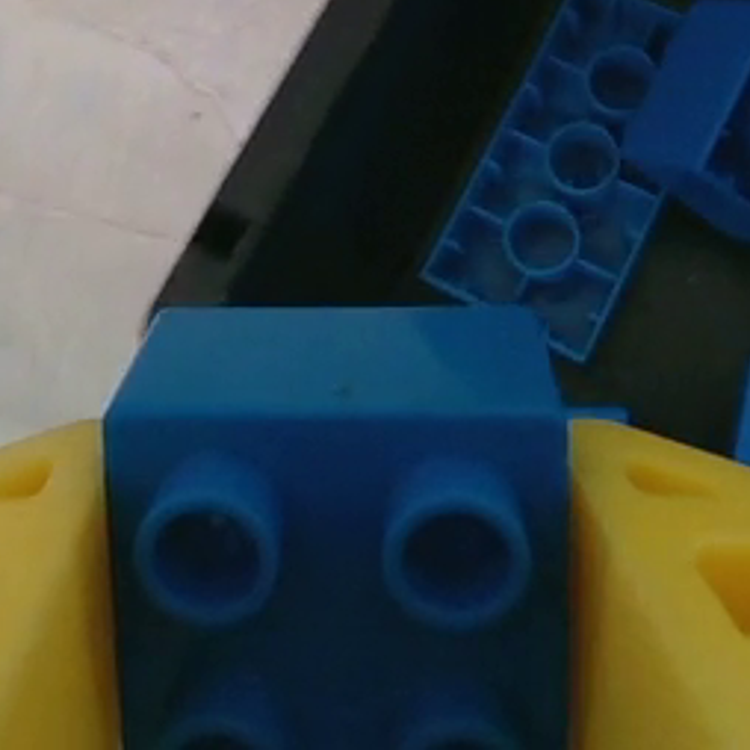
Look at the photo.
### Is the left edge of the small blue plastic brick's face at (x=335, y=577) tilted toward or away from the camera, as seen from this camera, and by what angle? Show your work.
Normal (right, down, forward): x=-0.01, y=0.36, z=-0.93
Result: 3 degrees away.

